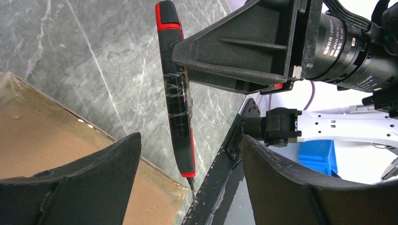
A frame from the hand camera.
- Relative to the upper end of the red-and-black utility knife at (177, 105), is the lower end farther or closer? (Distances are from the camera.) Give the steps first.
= Ends: lower (192, 205); upper (162, 0)
Axis, upper to lower (right, down, forward): [0.12, 0.96, 0.27]
Result: Farther.
